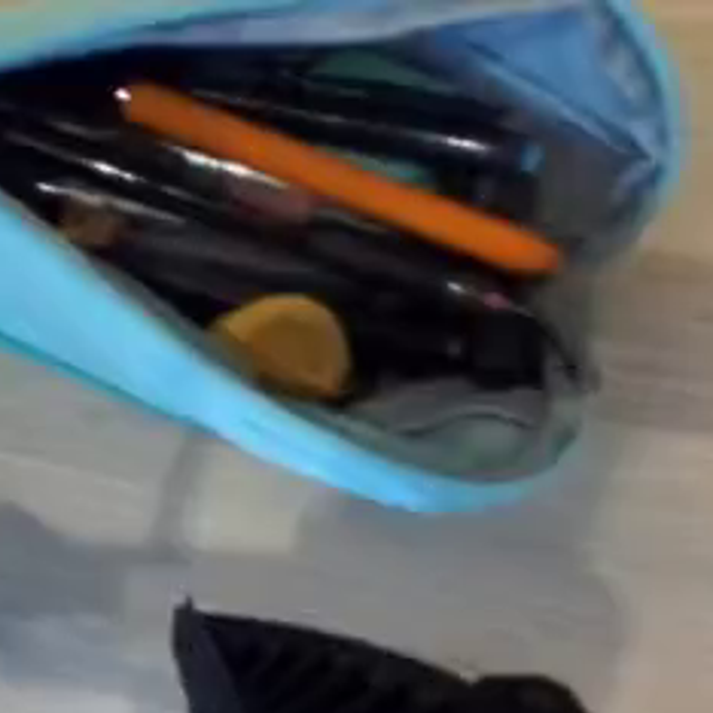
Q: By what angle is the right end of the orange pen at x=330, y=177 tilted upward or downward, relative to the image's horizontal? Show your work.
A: Ends: right x=558, y=266; left x=119, y=96
Result: 21° downward
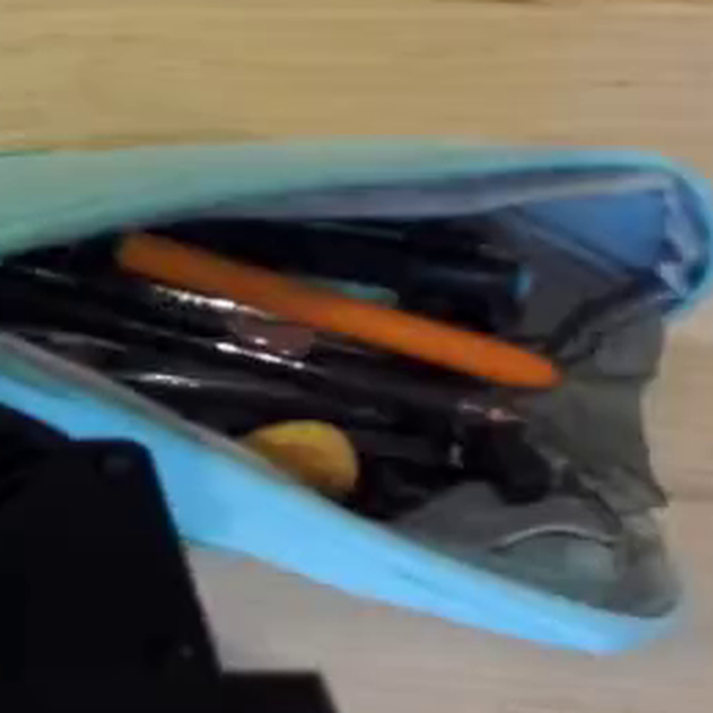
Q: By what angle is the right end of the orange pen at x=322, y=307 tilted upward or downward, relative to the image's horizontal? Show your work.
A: Ends: right x=561, y=379; left x=119, y=246
Result: 17° downward
